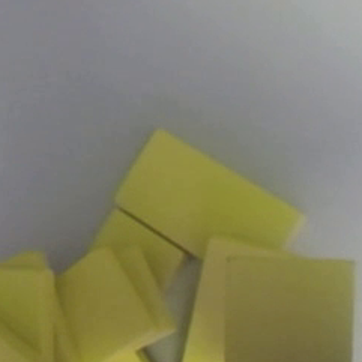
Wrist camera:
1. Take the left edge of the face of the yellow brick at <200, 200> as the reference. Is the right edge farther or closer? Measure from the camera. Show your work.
Normal (right, down, forward): (-0.25, -0.18, -0.95)
Result: Closer
